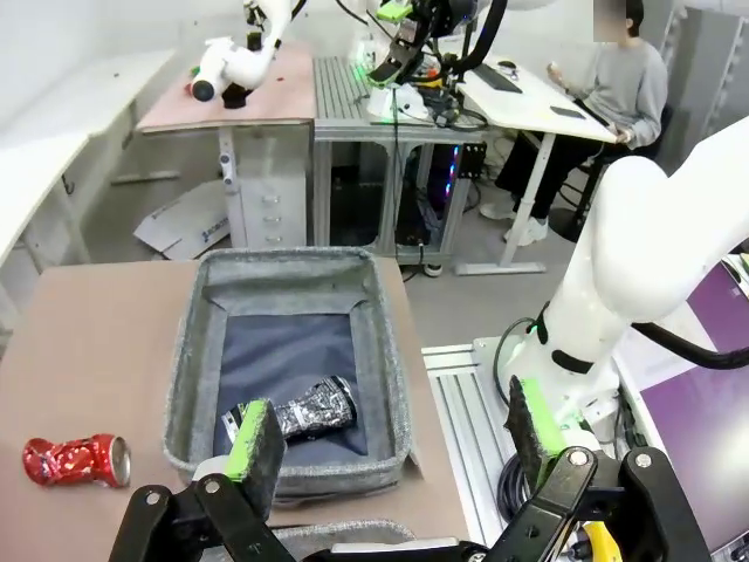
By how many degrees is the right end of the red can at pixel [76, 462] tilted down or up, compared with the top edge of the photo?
Up by 2°.
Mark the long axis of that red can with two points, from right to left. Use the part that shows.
[130, 460] and [22, 463]
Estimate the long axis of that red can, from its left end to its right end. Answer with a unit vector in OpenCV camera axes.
[0.96, -0.13, 0.23]
